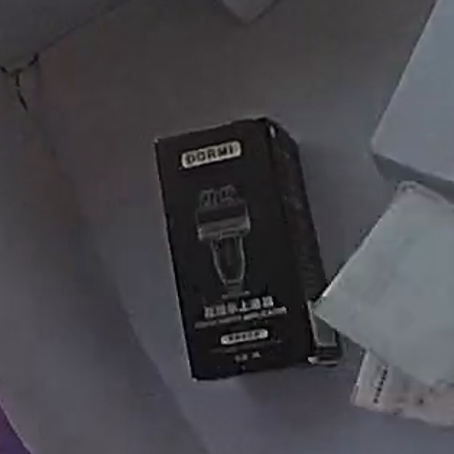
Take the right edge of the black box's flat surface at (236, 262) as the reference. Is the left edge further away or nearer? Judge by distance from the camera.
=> Further away
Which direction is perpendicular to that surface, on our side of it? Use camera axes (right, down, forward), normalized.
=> [-0.34, -0.13, -0.93]
